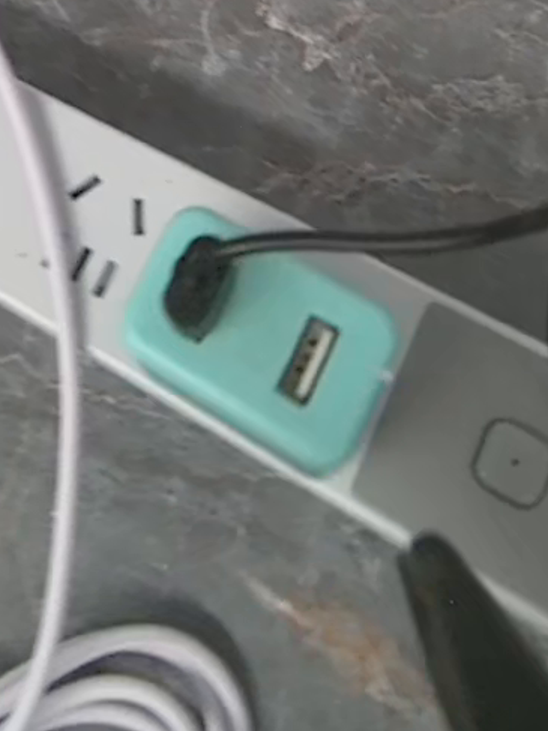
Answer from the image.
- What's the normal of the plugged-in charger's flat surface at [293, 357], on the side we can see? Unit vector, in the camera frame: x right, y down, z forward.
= x=0.05, y=-0.24, z=-0.97
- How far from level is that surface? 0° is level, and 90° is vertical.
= 12 deg
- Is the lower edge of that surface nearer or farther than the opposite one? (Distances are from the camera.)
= Nearer
